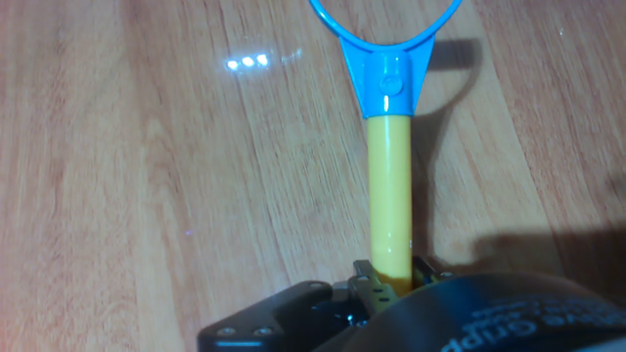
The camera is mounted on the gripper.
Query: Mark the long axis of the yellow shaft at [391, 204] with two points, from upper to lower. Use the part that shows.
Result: [390, 115] and [393, 295]
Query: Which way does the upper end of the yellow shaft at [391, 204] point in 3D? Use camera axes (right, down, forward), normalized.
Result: [-0.01, -1.00, 0.04]
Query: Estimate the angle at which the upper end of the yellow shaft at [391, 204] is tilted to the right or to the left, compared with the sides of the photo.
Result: Left by 1 deg.
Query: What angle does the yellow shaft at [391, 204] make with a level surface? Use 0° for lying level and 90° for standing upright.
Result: 14 deg.
